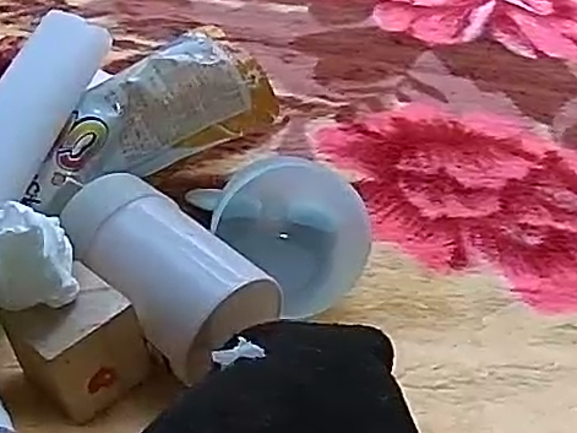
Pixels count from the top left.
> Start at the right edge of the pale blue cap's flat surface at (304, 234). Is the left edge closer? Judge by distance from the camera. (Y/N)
Y
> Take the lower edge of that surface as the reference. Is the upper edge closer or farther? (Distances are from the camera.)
closer
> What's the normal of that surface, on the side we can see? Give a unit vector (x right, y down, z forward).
(0.14, 0.12, -0.98)
